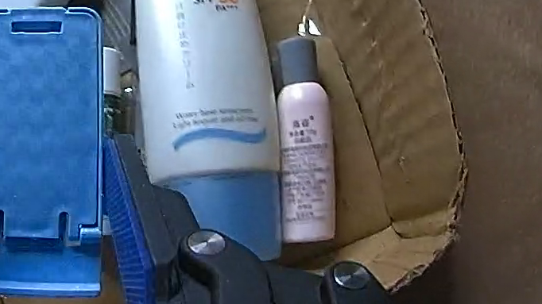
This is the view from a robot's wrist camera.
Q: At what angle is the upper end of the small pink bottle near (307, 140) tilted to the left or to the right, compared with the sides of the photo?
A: Left by 4°.
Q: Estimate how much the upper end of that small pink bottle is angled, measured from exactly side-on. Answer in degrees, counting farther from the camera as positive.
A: 13
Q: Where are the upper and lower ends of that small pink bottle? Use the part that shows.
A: (295, 36) and (310, 244)
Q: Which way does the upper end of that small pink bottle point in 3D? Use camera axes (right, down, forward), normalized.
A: (-0.07, -0.98, 0.21)
